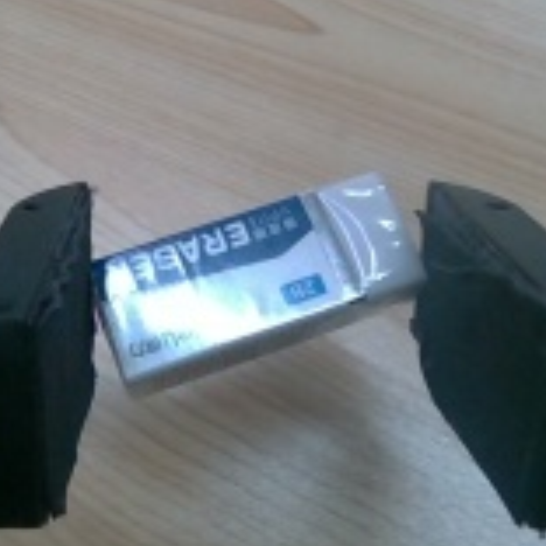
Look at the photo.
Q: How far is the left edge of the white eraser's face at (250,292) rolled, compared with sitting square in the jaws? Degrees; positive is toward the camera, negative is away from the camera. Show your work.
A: Normal (right, down, forward): (0.11, -0.26, -0.96)
Line between the fingertips: (0.99, 0.00, 0.11)
Result: 0
